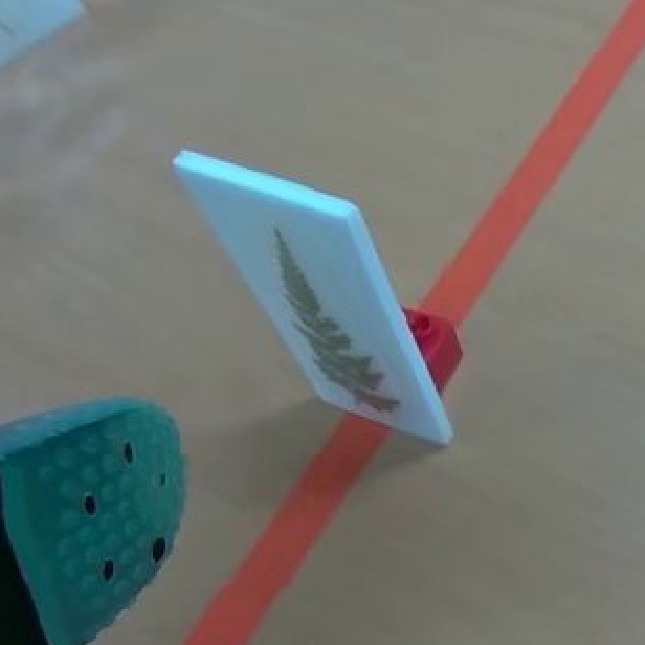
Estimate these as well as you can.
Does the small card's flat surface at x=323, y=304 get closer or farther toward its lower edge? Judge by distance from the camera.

Farther

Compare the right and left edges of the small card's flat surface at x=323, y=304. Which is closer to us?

Right

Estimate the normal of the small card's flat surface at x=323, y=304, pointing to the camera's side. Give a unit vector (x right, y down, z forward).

[-0.53, 0.76, -0.38]

